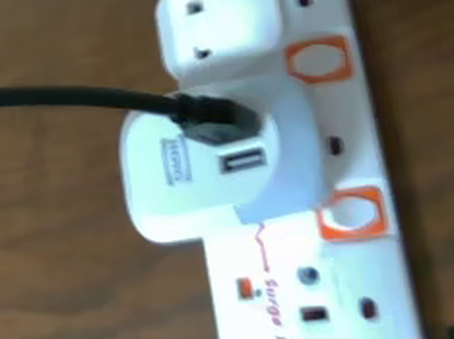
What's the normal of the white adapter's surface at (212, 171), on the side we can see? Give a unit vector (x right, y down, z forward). [-0.30, -0.09, -0.95]
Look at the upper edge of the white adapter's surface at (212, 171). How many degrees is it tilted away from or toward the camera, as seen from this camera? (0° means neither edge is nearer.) away from the camera by 5°
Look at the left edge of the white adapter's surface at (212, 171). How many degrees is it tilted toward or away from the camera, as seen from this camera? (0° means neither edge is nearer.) away from the camera by 19°
